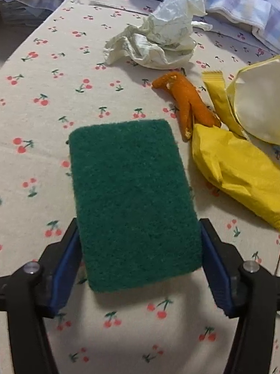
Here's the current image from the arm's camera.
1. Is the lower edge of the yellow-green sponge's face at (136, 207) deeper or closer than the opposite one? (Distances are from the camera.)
Closer.
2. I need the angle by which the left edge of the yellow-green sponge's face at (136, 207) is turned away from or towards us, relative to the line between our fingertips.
Towards us by 8°.
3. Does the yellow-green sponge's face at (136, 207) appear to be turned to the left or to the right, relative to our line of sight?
To the right.
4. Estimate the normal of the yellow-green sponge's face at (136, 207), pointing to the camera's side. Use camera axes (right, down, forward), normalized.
[0.16, -0.27, -0.95]
